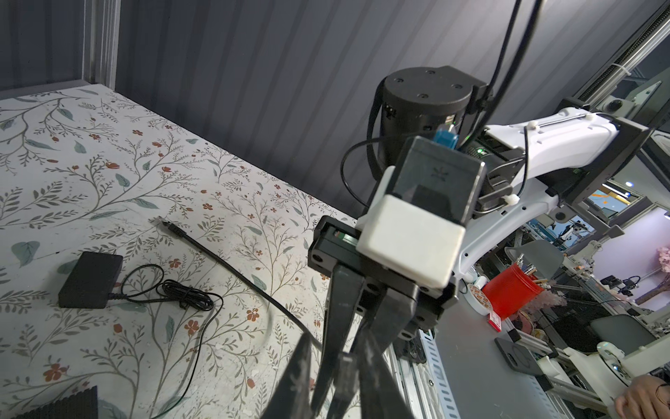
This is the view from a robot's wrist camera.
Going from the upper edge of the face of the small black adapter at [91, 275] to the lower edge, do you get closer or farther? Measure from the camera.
Closer
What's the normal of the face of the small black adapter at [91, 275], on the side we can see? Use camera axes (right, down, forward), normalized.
x=0.52, y=-0.71, z=-0.47
